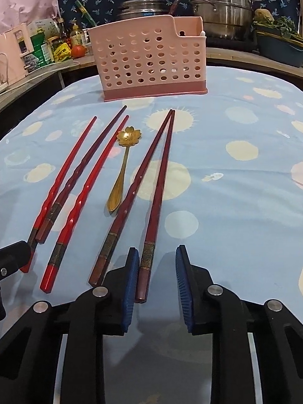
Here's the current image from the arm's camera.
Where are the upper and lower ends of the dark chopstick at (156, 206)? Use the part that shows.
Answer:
(173, 110) and (139, 303)
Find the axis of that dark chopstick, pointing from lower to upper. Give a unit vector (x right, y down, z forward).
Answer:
x=0.16, y=-0.77, z=0.61
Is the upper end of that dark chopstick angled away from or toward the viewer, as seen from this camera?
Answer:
away from the viewer
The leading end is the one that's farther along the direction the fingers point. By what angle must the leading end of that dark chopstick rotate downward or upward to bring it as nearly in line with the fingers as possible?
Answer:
turn it downward by 38°
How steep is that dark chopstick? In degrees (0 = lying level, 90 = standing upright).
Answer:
0°
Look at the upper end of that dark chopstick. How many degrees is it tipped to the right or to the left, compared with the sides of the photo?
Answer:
to the right by 10°
